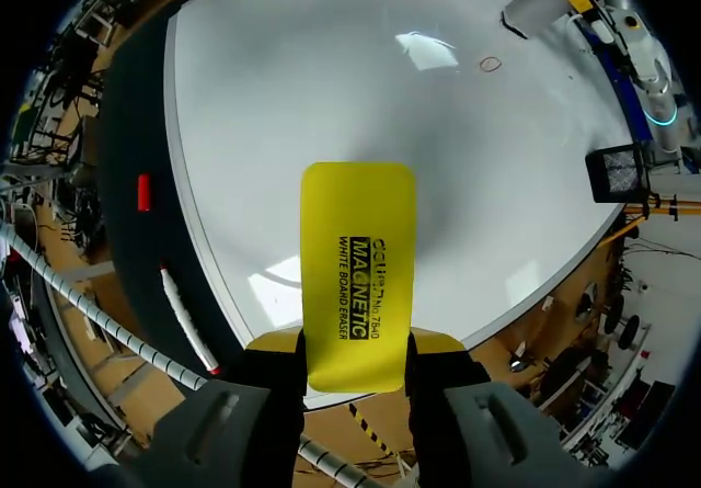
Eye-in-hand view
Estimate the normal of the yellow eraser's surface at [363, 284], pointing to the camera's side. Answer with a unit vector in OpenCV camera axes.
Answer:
(0.01, 0.04, -1.00)
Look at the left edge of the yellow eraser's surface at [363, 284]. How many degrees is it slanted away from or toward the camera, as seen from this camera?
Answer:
4° toward the camera
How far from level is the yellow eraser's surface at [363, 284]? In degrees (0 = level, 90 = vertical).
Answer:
5°
